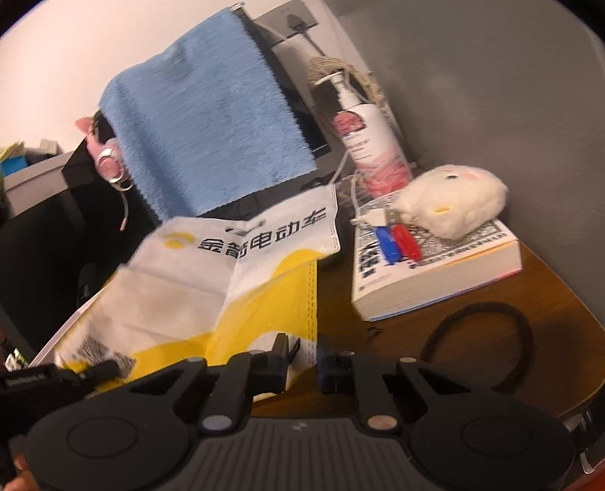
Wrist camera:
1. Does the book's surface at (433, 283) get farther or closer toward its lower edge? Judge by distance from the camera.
farther
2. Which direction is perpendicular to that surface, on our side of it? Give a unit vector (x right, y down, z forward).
[-0.23, 0.38, -0.89]
